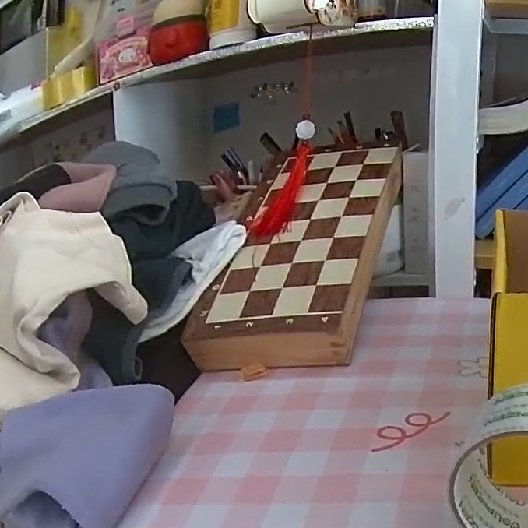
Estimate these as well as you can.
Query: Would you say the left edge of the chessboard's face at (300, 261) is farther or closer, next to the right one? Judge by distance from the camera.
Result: farther
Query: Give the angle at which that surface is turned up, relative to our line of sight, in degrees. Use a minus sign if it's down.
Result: 50
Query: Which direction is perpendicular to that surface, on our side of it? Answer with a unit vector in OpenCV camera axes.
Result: [-0.31, -0.73, -0.60]
